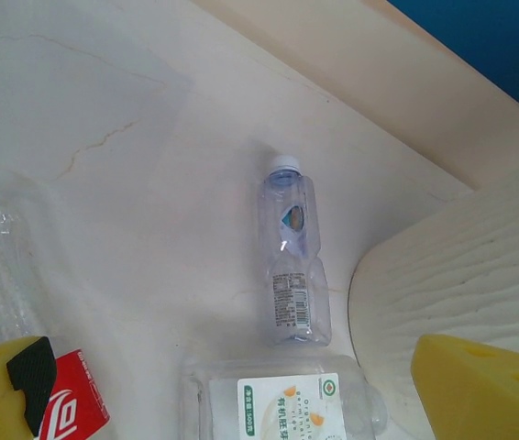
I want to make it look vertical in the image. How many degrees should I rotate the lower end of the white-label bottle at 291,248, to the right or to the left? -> turn it 6 degrees left
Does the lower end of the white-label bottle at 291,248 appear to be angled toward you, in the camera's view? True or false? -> true
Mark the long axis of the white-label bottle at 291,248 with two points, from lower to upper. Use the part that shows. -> 302,346 and 281,155
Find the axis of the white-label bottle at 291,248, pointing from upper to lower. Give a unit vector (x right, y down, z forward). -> x=0.05, y=0.85, z=-0.52
